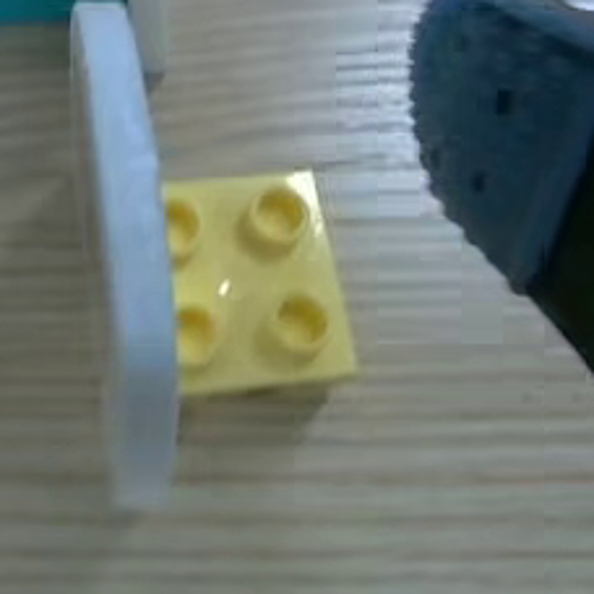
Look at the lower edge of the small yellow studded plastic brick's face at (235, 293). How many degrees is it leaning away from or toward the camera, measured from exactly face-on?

10° toward the camera

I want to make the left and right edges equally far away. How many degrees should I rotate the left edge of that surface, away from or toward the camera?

Turn it 3° away from the camera

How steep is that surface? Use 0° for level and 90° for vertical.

2°

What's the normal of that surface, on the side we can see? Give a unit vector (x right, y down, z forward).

x=0.10, y=-0.17, z=-0.98

